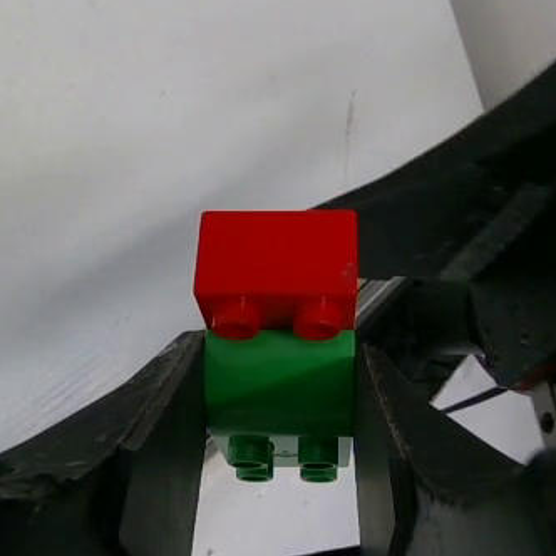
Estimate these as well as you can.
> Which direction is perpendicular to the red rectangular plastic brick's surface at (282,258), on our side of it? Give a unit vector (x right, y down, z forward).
[-0.06, -0.45, -0.89]
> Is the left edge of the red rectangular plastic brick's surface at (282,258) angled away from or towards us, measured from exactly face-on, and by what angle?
Away from us by 3°.
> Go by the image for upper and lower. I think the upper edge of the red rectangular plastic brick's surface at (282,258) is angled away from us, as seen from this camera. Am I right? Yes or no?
Yes.
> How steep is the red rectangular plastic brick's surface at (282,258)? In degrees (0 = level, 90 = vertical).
51°.
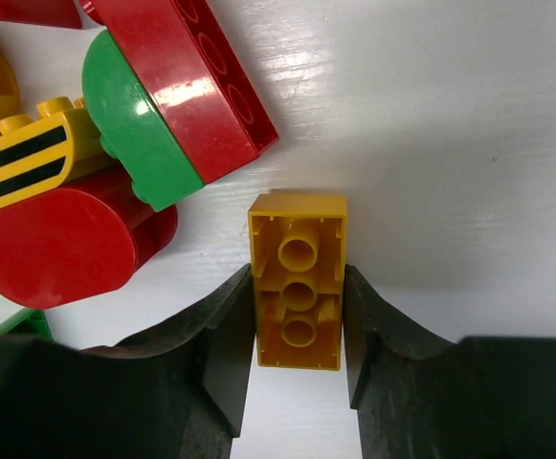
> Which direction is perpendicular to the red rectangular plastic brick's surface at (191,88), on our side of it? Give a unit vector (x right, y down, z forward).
[-0.15, 0.35, -0.93]
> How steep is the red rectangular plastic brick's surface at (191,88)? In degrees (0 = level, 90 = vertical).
4°.
